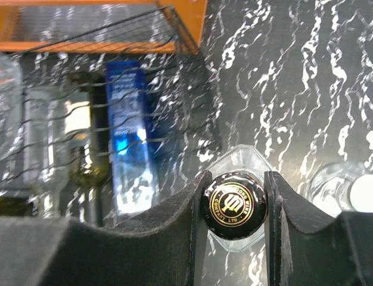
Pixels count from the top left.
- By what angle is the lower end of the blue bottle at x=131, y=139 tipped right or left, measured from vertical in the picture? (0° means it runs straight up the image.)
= right by 4°
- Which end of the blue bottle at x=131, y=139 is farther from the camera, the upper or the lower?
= upper
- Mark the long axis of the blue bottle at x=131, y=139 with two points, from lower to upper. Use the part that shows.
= x=137, y=216 and x=126, y=60
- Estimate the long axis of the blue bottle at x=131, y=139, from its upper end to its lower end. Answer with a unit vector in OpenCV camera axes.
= x=0.11, y=0.95, z=-0.28
